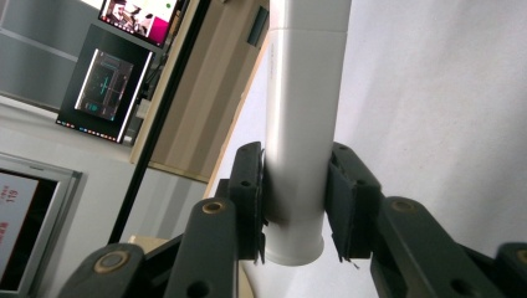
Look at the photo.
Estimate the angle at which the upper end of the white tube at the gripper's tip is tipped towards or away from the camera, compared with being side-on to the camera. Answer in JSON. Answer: {"direction": "towards", "degrees": 17}
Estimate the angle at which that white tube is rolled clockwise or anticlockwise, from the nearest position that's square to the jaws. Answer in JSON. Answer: {"direction": "clockwise", "degrees": 2}
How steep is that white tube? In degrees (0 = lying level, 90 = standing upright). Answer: 23°
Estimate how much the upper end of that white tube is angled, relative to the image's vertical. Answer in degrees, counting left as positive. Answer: -5
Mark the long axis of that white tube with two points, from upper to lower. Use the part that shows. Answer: (x=311, y=0) and (x=289, y=265)
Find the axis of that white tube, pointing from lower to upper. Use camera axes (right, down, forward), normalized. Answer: (0.04, -0.95, -0.29)
